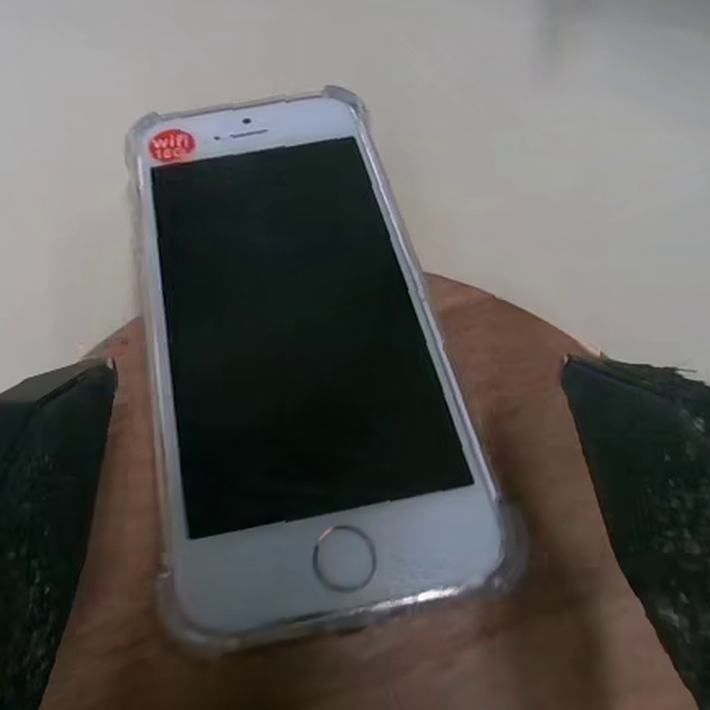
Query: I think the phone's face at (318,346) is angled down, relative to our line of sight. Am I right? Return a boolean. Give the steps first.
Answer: Normal (right, down, forward): x=0.07, y=-0.48, z=-0.87
Result: false
